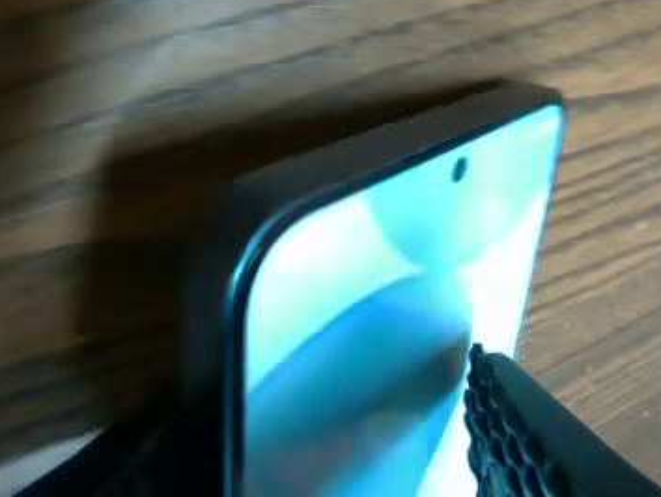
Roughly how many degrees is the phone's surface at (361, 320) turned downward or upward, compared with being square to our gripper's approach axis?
up by 6 degrees
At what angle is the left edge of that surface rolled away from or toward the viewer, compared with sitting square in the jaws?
toward by 39 degrees
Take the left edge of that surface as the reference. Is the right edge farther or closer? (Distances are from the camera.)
farther
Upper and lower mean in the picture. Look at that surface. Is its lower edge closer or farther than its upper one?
farther
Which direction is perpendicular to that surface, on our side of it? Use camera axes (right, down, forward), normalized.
(0.60, 0.38, -0.70)
